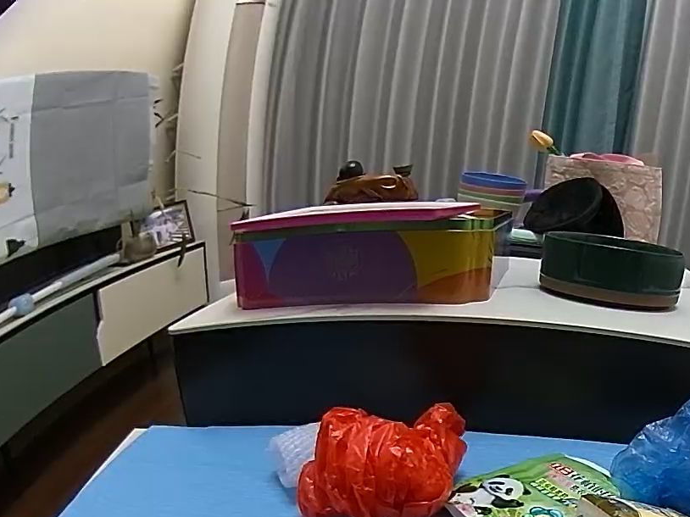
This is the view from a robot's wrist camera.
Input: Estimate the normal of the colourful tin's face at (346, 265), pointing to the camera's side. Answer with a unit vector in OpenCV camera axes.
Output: [-0.36, 0.19, -0.91]
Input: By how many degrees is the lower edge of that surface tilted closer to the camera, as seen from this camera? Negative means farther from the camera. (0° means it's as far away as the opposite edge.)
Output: -12
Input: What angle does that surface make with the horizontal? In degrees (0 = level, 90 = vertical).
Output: 88°.
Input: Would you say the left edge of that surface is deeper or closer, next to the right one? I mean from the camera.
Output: Deeper.
